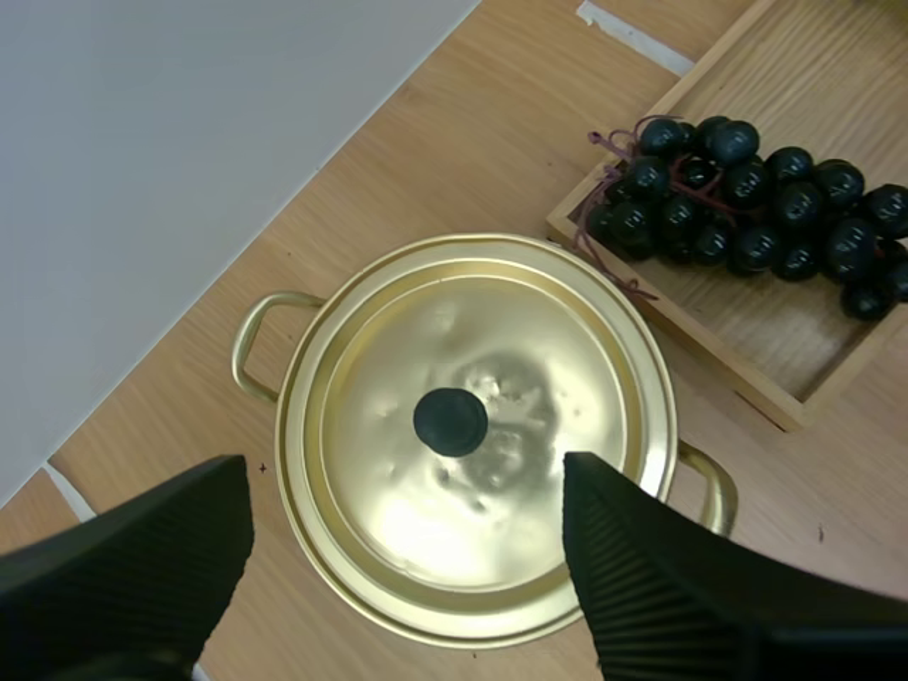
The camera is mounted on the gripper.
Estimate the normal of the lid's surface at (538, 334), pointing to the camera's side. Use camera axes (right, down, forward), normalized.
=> (-0.26, -0.23, -0.94)
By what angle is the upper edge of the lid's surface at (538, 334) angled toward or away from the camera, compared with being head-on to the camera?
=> 14 deg away.
